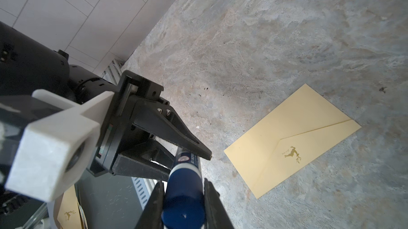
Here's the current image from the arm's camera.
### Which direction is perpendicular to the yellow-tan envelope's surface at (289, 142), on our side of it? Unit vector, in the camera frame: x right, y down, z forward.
[-0.38, -0.19, -0.91]

